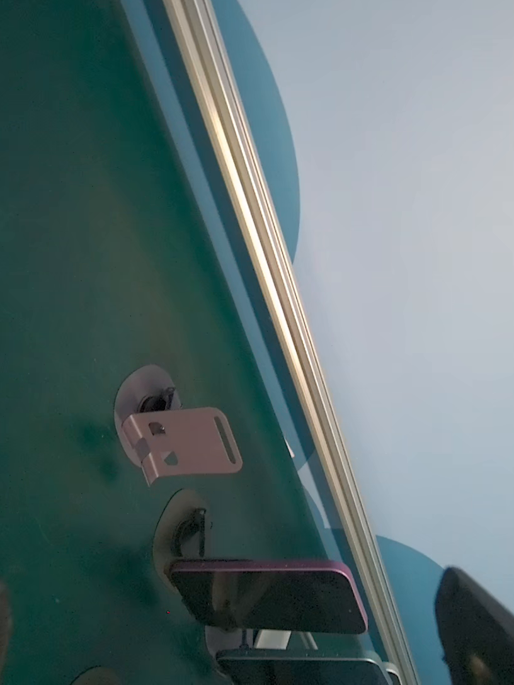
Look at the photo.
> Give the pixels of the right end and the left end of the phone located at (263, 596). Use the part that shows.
(365, 601) and (166, 591)
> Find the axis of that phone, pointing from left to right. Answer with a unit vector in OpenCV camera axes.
x=0.92, y=-0.19, z=-0.35
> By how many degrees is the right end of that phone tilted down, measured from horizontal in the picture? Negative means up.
3
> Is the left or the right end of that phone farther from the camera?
left
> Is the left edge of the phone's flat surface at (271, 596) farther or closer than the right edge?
farther
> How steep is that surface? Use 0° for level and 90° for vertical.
81 degrees
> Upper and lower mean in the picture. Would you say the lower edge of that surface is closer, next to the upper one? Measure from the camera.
no
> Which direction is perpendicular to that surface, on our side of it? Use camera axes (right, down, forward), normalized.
x=-0.22, y=0.47, z=-0.86
